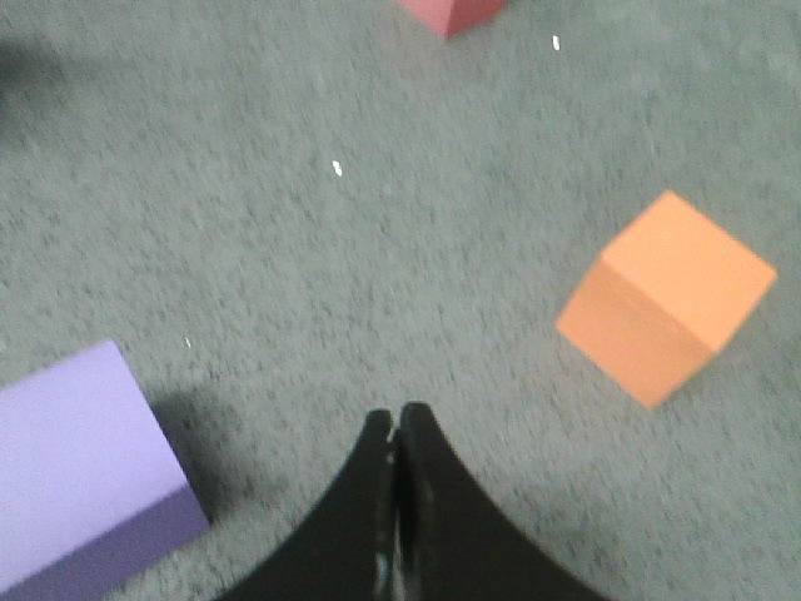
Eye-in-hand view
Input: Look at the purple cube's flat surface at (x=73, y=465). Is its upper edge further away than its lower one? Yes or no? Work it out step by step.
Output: Normal (right, down, forward): [0.15, -0.50, -0.86]
Result: Yes
